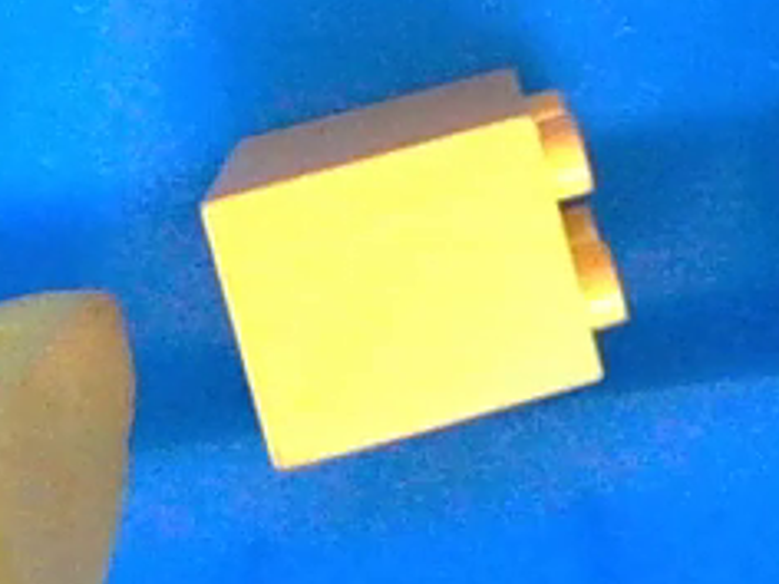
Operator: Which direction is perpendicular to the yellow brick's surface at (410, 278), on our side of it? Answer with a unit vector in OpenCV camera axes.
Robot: (-0.04, 0.27, -0.96)
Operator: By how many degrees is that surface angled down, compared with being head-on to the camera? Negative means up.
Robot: 15
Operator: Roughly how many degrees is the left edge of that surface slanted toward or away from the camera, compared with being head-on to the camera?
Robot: away by 1 degree
